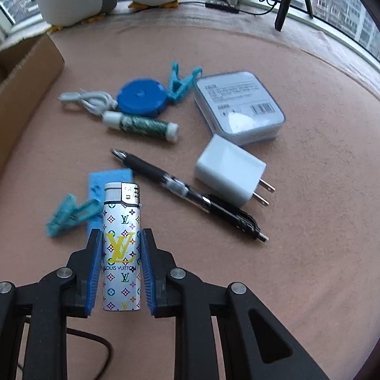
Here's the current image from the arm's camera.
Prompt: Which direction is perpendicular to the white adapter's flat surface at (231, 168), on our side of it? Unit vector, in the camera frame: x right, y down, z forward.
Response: (0.05, -0.31, -0.95)

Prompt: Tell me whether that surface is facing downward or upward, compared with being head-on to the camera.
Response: Upward

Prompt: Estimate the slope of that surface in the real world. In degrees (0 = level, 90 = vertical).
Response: 0°

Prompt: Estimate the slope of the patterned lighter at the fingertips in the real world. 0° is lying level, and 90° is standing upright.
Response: 1°

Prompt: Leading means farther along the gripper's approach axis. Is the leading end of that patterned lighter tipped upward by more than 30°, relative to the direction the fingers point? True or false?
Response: True

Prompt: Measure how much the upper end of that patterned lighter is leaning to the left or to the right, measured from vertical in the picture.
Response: 1° to the left

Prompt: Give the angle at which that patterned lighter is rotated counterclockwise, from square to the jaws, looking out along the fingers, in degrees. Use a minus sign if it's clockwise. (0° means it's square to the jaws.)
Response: 1

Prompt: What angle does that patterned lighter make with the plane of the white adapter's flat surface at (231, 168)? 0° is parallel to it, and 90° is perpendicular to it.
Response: 1°

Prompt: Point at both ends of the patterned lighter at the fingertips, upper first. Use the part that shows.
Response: (120, 182) and (122, 310)

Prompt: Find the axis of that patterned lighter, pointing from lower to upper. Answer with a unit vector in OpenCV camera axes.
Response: (-0.13, -0.94, 0.32)

